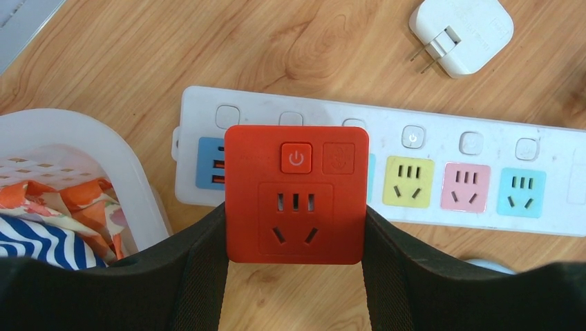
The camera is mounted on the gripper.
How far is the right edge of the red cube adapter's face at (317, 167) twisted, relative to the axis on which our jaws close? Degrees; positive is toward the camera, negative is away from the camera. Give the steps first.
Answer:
Normal (right, down, forward): x=-0.03, y=0.11, z=-0.99
Line between the fingertips: x=1.00, y=0.02, z=-0.03
Result: 0
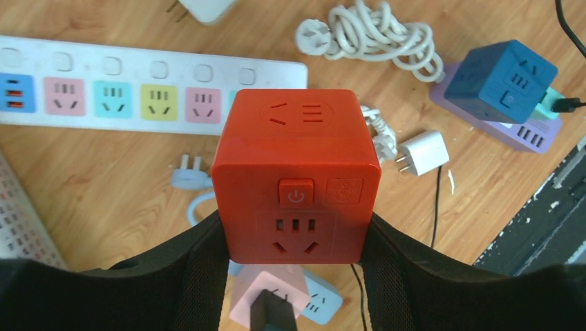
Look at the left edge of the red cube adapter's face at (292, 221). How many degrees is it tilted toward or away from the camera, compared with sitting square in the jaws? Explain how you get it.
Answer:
Normal (right, down, forward): x=0.02, y=0.57, z=-0.82
Line between the fingertips: x=1.00, y=0.02, z=-0.03
Result: 3° toward
